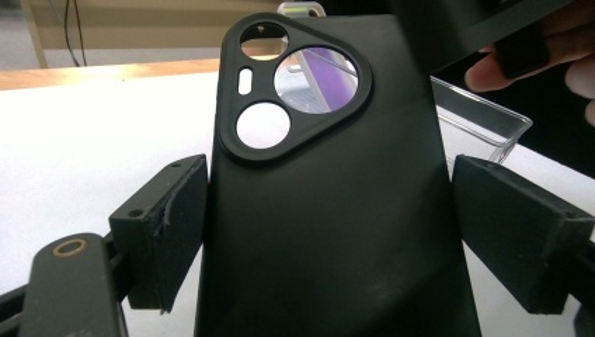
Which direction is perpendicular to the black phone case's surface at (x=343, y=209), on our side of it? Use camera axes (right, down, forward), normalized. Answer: x=0.01, y=-0.38, z=-0.92
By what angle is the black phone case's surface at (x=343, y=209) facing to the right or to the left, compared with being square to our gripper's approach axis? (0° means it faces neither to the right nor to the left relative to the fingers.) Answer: 1 degree right
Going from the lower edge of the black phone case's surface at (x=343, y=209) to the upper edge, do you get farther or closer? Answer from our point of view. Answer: Farther
